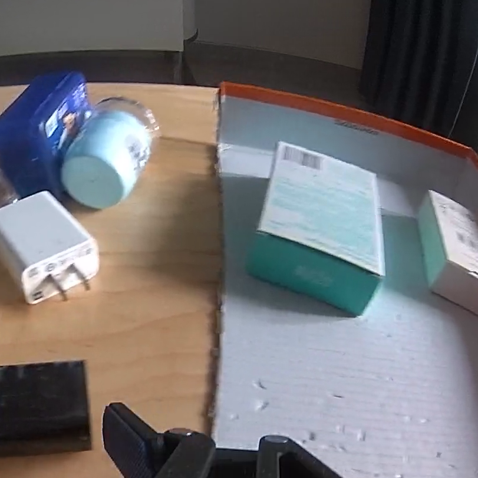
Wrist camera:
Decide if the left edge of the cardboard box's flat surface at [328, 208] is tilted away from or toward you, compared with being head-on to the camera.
toward
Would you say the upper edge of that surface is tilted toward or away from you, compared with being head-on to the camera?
away
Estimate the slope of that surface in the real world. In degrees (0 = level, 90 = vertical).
1 degree
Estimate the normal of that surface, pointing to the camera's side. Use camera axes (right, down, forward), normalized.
[0.18, -0.74, -0.65]
